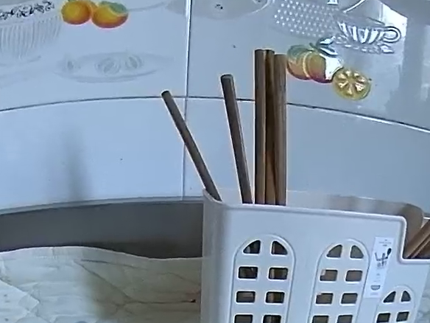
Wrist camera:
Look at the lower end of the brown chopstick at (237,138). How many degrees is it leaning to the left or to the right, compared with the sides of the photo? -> 10 degrees right
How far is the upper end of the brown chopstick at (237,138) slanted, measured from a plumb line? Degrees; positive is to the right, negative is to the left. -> -12
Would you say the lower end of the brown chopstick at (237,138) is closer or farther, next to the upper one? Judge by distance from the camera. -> Farther
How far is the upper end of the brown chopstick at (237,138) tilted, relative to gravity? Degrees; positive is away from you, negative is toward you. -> -23
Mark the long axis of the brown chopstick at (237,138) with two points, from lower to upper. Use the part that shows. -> (247,203) and (225,74)
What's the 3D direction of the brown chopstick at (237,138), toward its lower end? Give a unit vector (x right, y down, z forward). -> (0.17, 0.87, 0.47)
